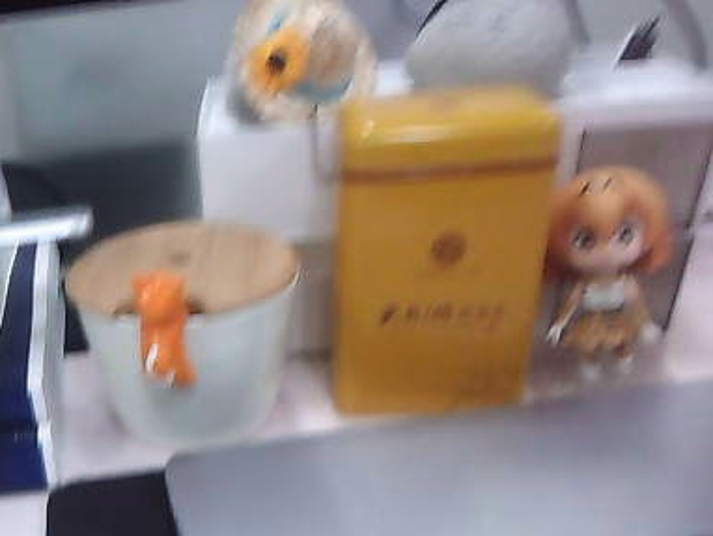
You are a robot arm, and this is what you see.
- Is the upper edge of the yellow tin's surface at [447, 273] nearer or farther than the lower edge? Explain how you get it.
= Normal (right, down, forward): [0.09, 0.36, -0.93]
Result: nearer
